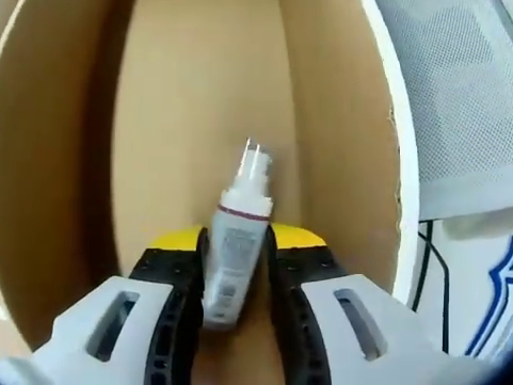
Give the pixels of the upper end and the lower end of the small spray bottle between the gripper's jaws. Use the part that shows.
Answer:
(x=258, y=142) and (x=213, y=331)
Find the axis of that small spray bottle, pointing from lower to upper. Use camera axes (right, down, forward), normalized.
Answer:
[0.20, -0.97, 0.14]
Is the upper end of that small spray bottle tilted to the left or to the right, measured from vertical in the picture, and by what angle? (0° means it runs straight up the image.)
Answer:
13° right
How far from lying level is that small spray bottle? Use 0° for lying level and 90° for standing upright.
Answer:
9°
